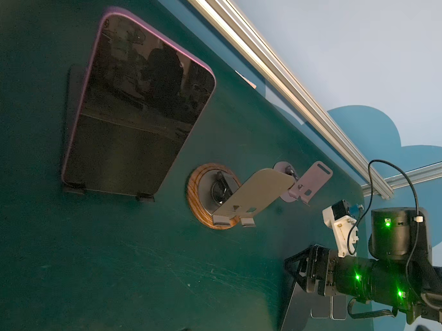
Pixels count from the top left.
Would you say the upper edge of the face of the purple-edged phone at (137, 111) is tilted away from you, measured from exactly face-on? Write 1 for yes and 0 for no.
0
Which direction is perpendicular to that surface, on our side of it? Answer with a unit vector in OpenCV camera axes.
(0.20, 0.69, -0.70)
